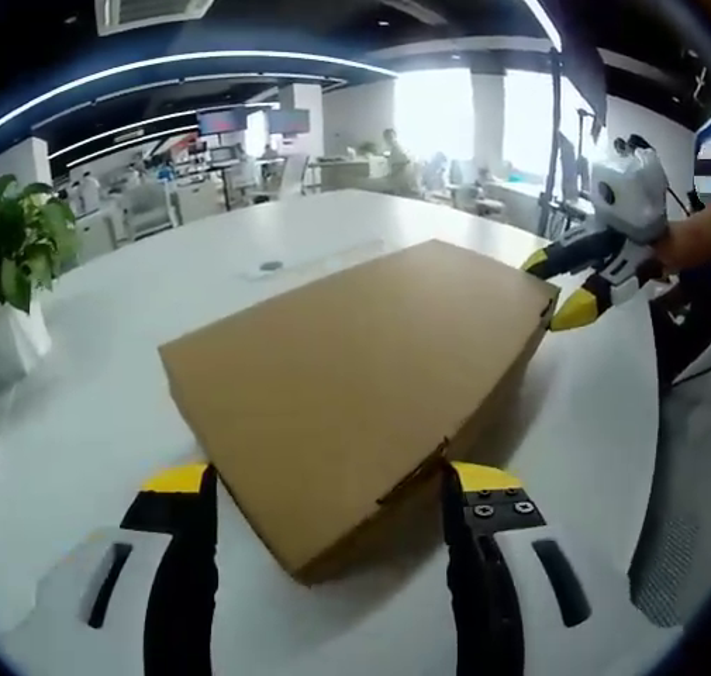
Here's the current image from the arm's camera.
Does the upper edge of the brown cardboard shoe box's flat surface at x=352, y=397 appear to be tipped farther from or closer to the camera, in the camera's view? farther
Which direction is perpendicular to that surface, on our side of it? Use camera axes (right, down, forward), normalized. (0.03, -0.79, -0.61)
